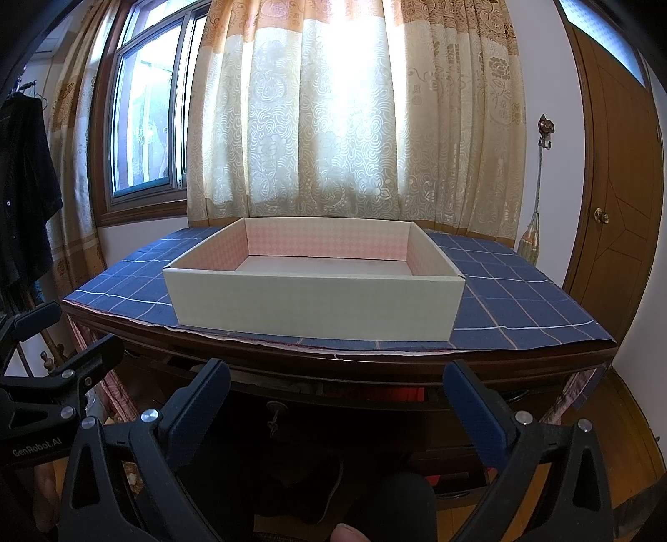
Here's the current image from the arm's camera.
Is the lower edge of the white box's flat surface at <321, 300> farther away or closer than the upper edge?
farther away
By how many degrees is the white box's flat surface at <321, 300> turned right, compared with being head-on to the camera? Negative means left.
-9
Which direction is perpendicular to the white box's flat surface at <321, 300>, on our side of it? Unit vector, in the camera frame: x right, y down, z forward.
(-0.10, 0.45, -0.89)
